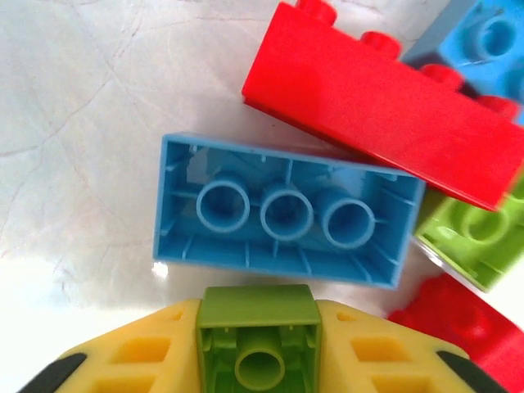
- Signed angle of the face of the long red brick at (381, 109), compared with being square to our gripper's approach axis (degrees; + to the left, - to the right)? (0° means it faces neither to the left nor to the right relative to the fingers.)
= -2
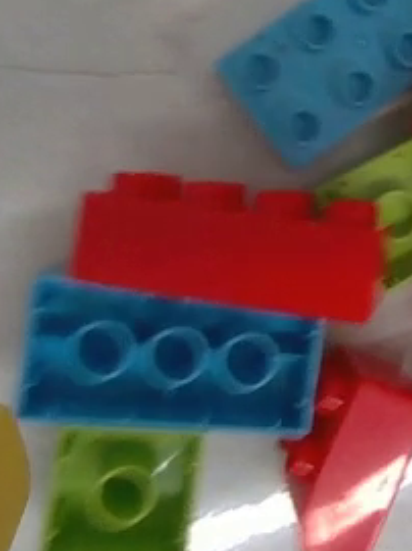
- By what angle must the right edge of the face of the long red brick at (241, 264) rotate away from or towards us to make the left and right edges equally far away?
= Turn it away from us by 14 degrees.
